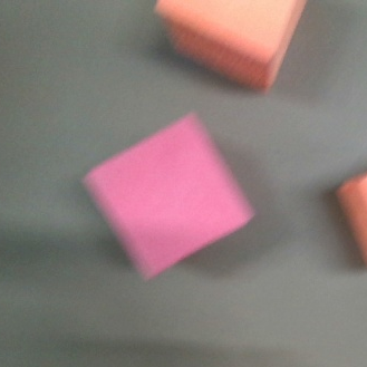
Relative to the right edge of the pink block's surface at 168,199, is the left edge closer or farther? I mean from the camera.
Farther.

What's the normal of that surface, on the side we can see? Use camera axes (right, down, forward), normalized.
x=-0.15, y=-0.07, z=-0.99

